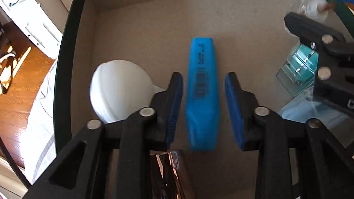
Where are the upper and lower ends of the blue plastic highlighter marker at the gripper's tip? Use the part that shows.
(x=201, y=37) and (x=202, y=151)
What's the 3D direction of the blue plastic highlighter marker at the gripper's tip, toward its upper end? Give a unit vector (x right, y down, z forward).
x=0.07, y=-0.94, z=0.34
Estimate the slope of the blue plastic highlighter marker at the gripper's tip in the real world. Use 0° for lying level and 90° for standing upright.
4 degrees
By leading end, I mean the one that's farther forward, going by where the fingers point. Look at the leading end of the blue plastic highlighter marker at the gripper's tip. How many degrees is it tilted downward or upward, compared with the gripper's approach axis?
up by 33 degrees
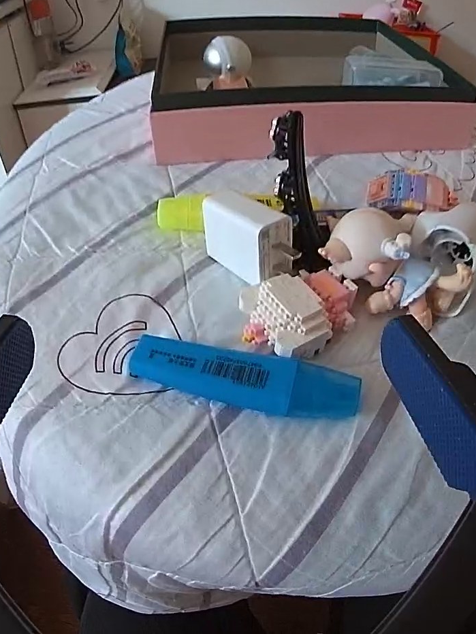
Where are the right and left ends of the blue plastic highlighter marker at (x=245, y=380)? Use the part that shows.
(x=360, y=400) and (x=131, y=351)
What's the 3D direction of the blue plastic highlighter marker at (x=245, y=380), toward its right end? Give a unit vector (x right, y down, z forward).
x=0.96, y=0.19, z=-0.20
